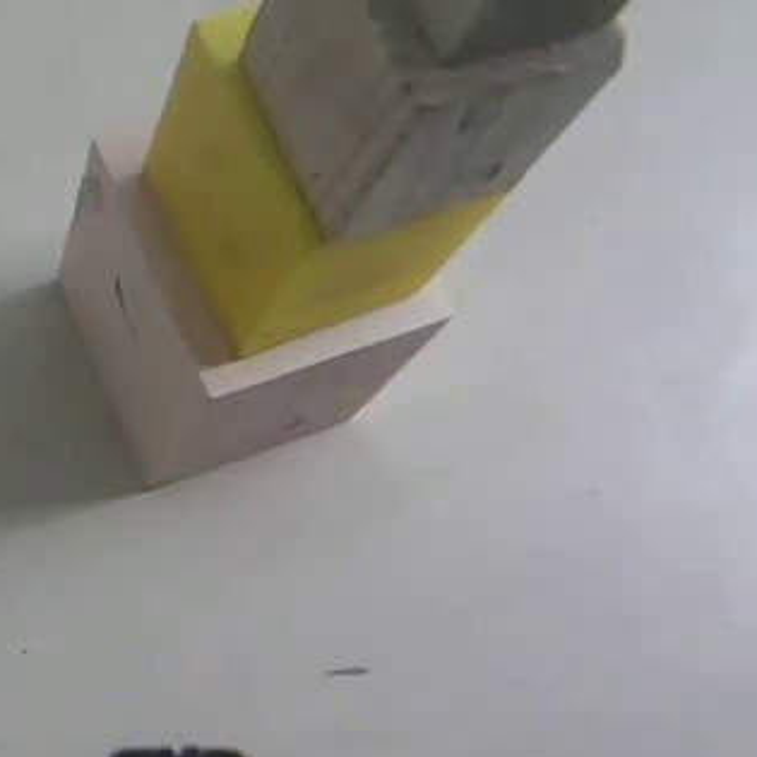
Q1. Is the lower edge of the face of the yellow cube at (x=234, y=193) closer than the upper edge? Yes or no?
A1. No.

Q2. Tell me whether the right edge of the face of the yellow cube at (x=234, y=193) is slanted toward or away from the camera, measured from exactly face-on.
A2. Toward the camera.

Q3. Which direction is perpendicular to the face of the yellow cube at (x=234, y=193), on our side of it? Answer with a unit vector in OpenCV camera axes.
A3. (-0.78, 0.34, -0.52)

